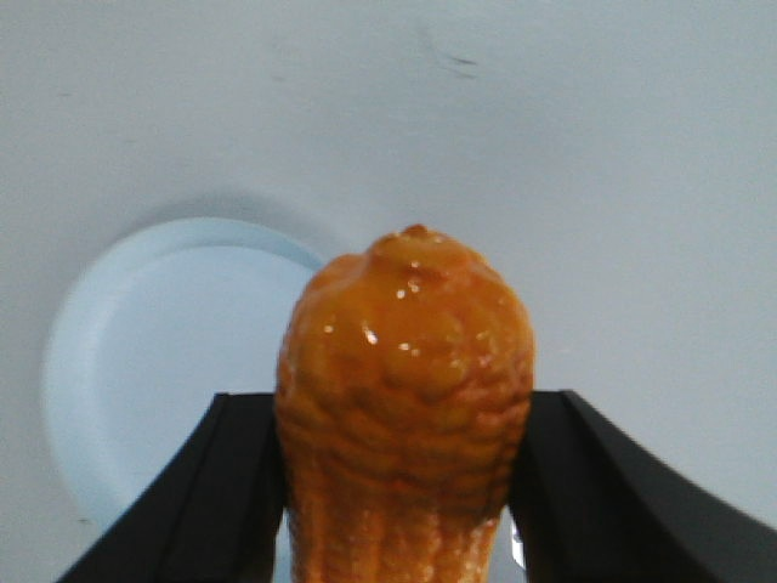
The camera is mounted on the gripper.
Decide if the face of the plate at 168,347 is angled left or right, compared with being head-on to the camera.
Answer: left
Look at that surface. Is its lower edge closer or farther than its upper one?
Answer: farther
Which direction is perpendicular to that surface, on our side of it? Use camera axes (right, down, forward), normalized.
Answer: (-0.10, 0.07, -0.99)
